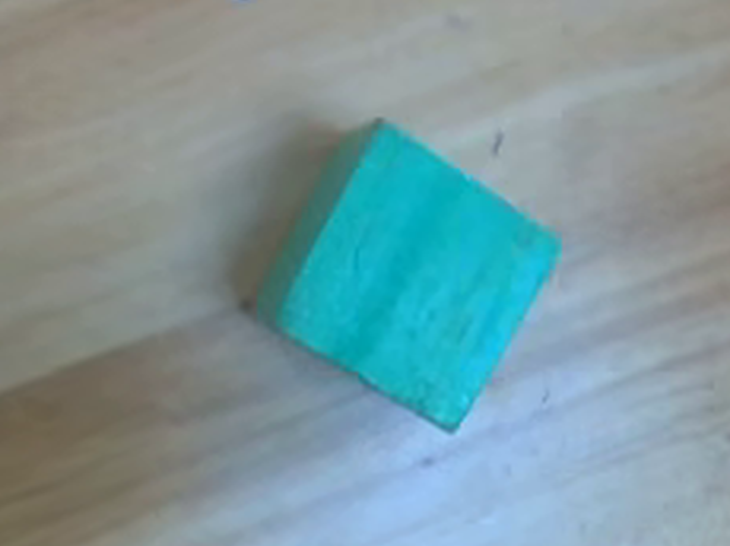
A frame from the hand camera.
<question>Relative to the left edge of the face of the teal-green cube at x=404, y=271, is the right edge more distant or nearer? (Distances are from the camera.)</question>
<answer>More distant.</answer>
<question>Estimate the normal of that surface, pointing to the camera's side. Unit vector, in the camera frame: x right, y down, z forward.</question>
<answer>[0.18, 0.00, -0.98]</answer>
